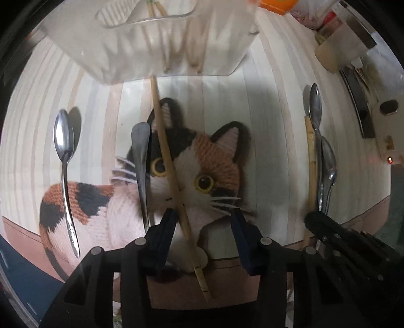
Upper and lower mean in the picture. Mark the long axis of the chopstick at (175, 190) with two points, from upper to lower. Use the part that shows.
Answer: (152, 76) and (210, 300)
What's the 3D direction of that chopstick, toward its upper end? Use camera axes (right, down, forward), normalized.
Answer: [-0.24, -0.97, 0.05]
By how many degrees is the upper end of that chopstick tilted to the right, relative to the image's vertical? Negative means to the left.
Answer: -14
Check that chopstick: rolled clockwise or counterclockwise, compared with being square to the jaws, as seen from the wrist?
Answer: counterclockwise
